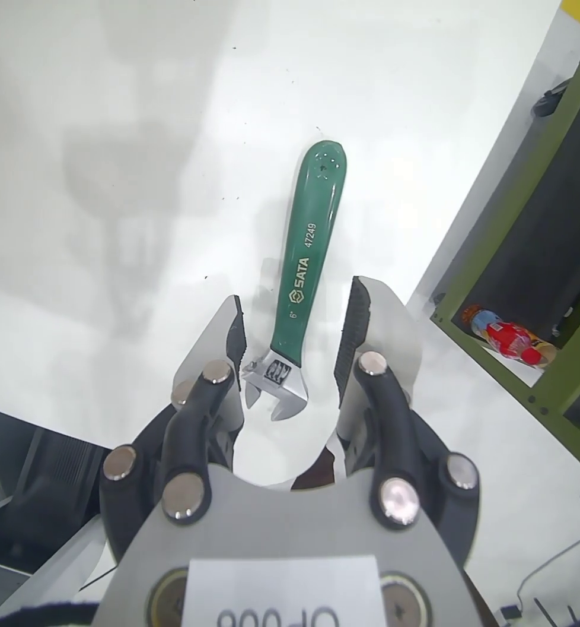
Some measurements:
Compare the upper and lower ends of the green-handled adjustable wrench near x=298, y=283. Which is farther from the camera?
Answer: the lower end
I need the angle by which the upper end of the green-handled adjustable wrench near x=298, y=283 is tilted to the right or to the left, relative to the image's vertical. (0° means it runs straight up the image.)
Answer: to the right by 12 degrees
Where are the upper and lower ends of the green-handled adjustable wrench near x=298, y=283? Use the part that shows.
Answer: x=327, y=140 and x=269, y=419
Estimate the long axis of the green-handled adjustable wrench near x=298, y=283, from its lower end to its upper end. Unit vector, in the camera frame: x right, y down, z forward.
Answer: (0.18, -0.88, -0.43)
